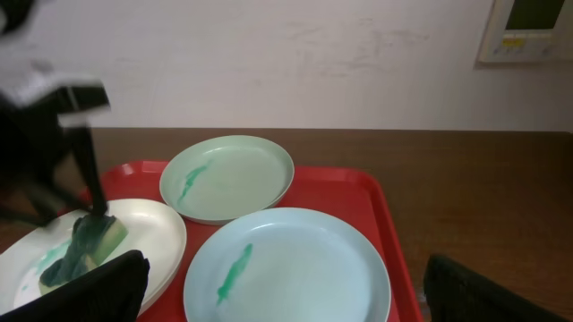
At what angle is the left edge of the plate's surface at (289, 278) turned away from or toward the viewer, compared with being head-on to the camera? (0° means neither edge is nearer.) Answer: Away by 1 degree
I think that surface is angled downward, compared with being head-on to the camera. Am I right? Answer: No
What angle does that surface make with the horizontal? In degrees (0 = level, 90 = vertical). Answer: 4 degrees
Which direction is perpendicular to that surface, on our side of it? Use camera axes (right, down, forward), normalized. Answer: x=-0.02, y=-0.84, z=-0.55
